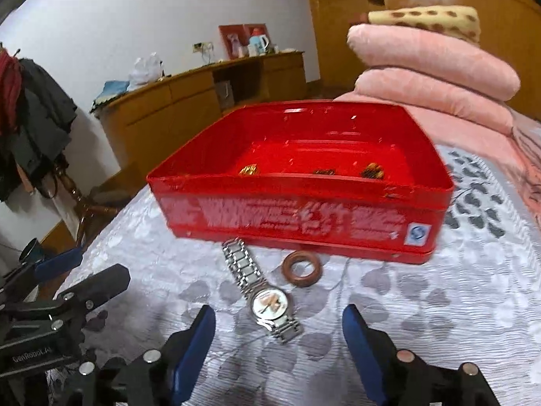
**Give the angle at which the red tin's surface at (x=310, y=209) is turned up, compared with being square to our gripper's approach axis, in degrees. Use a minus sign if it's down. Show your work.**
Normal (right, down, forward): (-0.30, 0.58, -0.76)
Fingers: (0.04, -0.06, 1.00)
Result: -34

